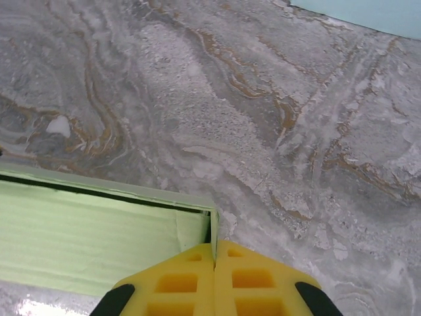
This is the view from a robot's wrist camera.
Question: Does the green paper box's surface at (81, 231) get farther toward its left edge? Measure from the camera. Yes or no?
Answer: yes

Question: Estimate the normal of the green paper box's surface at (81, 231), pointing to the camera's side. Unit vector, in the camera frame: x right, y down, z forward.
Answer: x=-0.07, y=0.06, z=-1.00

